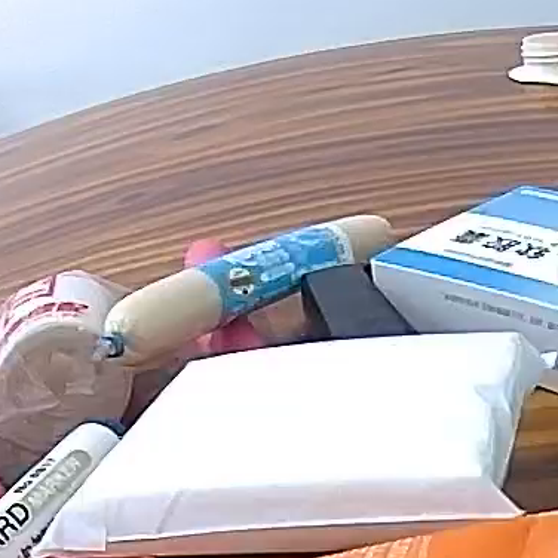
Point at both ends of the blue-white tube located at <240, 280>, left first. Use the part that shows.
<97, 351> and <389, 219>
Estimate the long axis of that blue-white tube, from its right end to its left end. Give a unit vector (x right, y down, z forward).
[-0.57, 0.25, -0.78]
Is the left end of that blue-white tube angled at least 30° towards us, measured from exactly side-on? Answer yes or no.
Yes.
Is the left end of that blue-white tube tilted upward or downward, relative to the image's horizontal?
Down.
